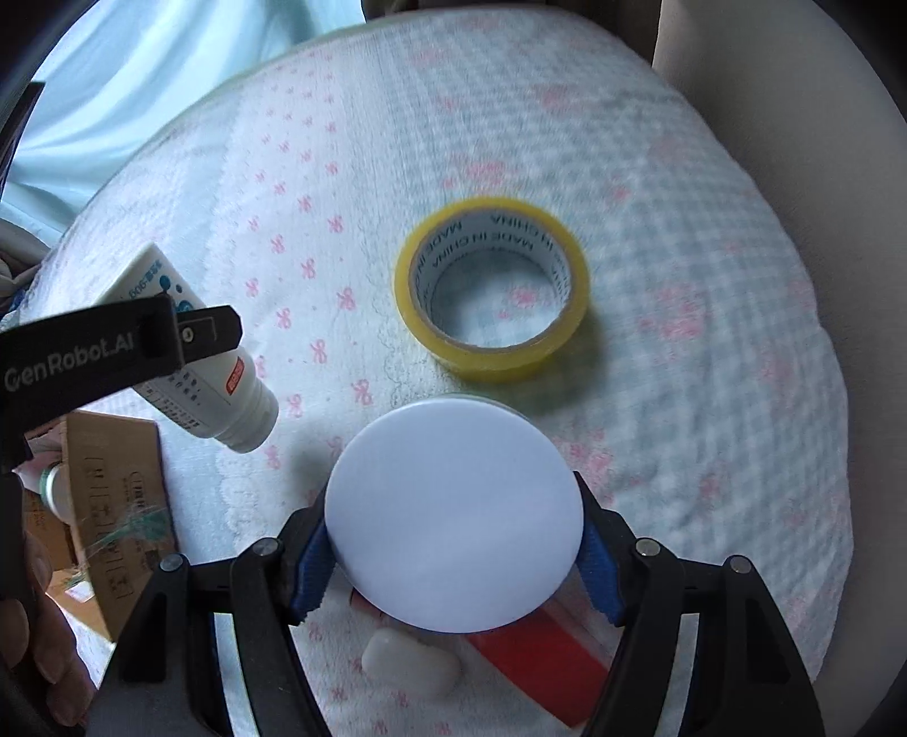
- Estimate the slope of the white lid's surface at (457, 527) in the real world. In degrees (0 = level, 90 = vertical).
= 4 degrees
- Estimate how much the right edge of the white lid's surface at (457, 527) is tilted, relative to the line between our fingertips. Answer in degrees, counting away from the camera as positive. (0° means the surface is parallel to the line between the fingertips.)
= -3
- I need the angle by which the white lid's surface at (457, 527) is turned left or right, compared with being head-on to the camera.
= 2 degrees left
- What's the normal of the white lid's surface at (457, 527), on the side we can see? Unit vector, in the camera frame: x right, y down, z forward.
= [-0.05, -0.20, -0.98]
